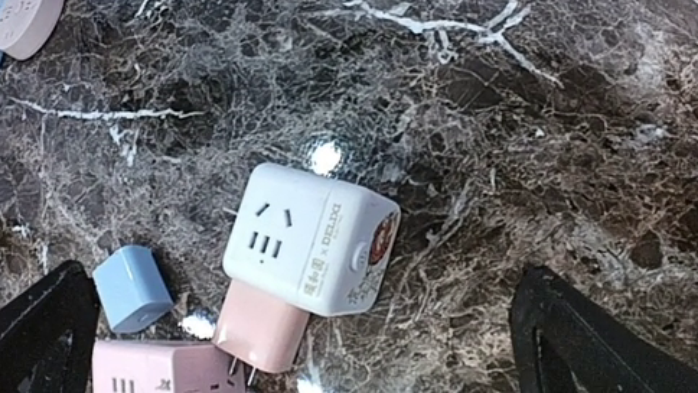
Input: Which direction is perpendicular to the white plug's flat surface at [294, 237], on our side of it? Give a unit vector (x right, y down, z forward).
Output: [-0.40, -0.18, -0.90]
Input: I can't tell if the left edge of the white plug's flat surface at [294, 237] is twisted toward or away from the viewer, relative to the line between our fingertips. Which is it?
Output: Away from the viewer
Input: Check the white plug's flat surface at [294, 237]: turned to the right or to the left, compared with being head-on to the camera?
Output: To the left
